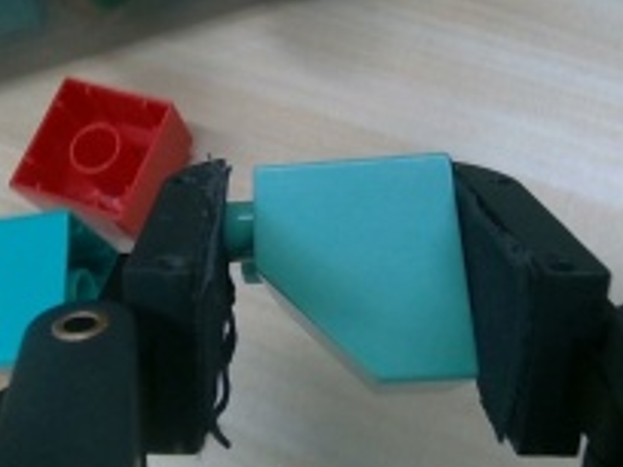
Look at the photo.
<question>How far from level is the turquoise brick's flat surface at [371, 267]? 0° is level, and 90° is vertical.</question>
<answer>5 degrees</answer>
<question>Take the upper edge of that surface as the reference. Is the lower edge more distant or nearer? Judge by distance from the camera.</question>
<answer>nearer</answer>
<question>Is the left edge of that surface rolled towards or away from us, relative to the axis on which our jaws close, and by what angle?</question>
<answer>6 degrees away</answer>
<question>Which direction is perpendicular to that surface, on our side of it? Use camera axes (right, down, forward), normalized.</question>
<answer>[-0.05, -0.26, -0.96]</answer>
